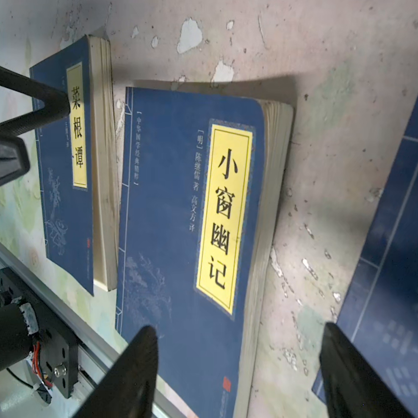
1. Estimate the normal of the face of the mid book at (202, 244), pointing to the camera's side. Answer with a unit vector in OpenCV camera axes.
[-0.72, 0.15, -0.68]
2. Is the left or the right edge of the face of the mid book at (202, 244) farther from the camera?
The left edge.
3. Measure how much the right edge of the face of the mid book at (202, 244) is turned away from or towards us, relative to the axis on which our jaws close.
41° towards us.
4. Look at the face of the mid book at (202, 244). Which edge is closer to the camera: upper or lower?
The upper edge.
